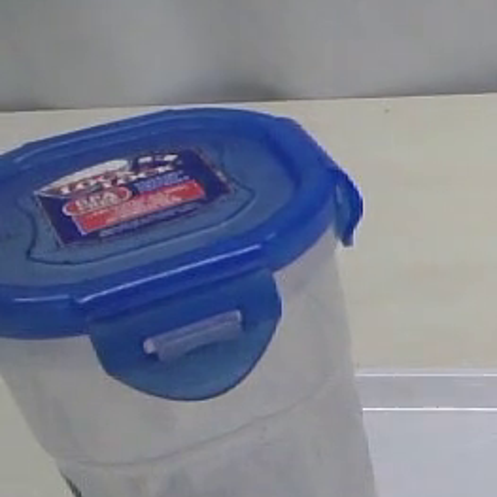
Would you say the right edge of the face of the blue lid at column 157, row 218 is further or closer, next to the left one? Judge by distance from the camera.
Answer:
Closer.
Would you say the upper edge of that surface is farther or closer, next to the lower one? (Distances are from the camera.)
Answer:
Farther.
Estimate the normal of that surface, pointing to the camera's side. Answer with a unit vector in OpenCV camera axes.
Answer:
x=-0.20, y=-0.83, z=-0.52
